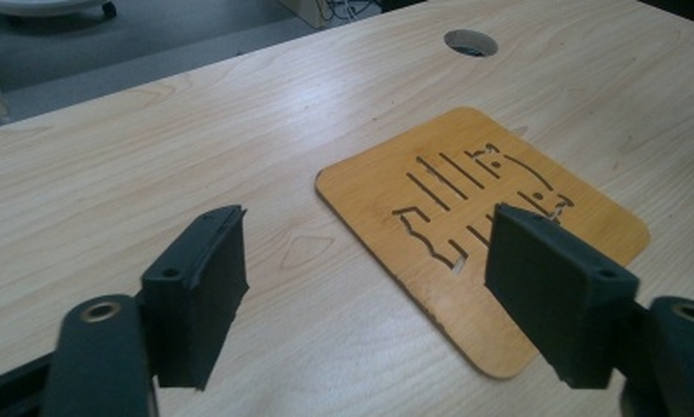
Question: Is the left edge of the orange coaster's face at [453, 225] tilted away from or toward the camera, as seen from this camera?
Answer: Toward the camera

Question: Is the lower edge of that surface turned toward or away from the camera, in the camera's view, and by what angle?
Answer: Toward the camera by 38 deg

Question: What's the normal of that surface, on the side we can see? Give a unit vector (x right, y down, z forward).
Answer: [0.09, -0.62, -0.78]

